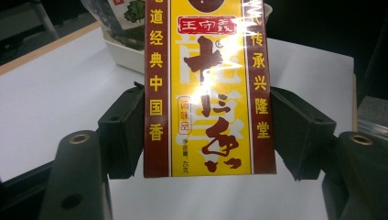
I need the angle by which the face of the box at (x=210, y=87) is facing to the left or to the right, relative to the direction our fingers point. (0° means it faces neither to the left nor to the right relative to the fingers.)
3° right
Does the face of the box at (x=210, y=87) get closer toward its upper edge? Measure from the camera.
No
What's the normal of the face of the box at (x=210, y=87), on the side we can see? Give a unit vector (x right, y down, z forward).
x=0.04, y=-0.15, z=-0.99
